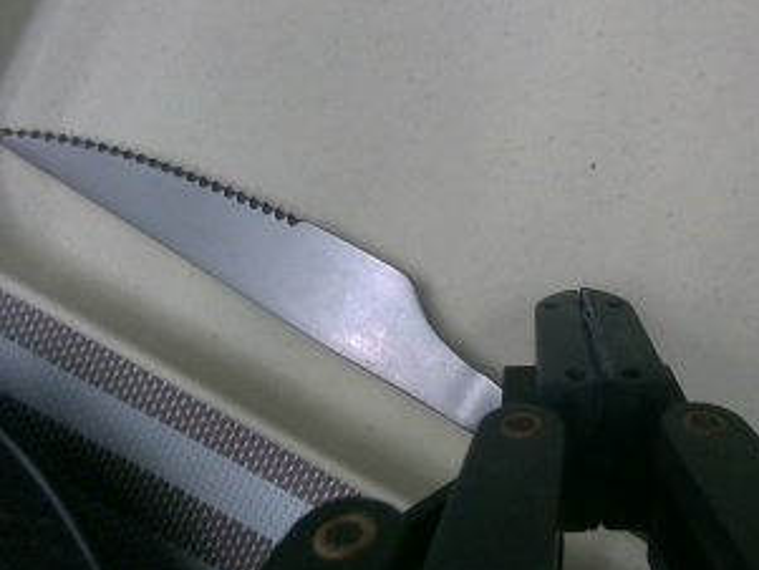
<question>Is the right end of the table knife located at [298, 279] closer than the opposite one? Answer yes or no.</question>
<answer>yes</answer>
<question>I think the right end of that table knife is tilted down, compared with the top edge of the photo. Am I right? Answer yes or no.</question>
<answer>yes</answer>
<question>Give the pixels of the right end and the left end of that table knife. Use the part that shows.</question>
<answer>[501, 399] and [15, 113]</answer>
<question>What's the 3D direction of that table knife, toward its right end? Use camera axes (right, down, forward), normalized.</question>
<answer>(0.81, 0.49, -0.31)</answer>
